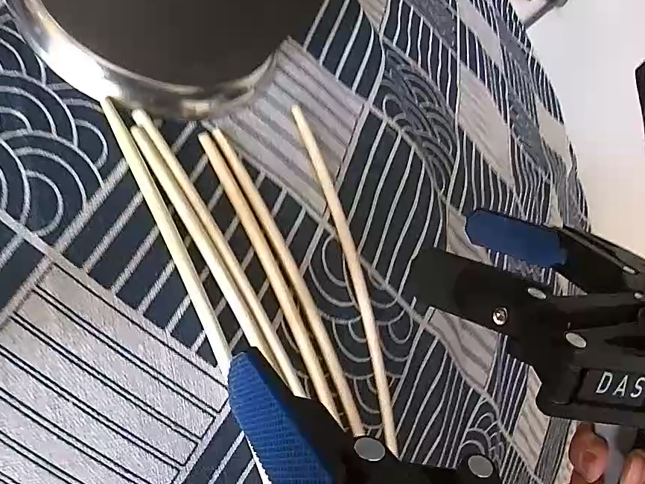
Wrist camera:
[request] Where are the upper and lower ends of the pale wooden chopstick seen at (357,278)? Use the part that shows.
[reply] (293,106) and (392,458)
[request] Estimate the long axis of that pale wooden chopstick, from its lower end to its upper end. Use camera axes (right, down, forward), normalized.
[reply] (-0.33, -0.94, 0.01)
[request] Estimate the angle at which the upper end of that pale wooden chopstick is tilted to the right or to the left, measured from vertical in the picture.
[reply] to the left by 16 degrees
